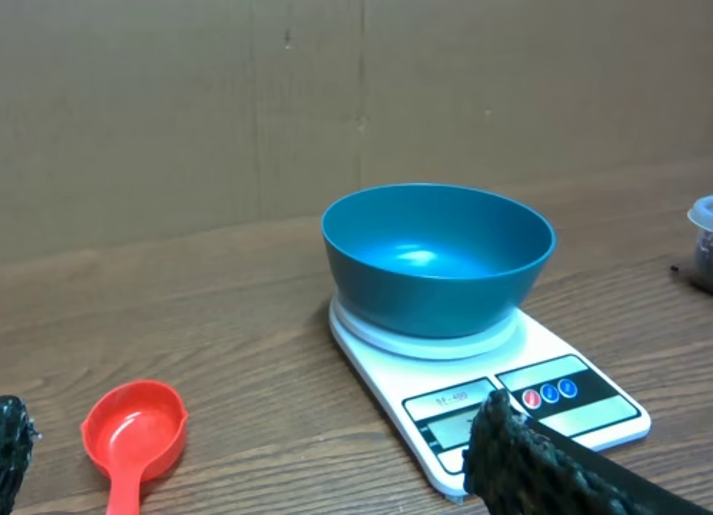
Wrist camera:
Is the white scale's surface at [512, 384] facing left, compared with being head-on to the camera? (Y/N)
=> N
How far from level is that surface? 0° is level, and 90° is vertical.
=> 7°
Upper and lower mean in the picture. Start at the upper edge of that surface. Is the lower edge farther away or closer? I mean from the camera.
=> closer
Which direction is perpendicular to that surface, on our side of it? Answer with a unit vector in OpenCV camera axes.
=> [0.09, -0.82, -0.56]
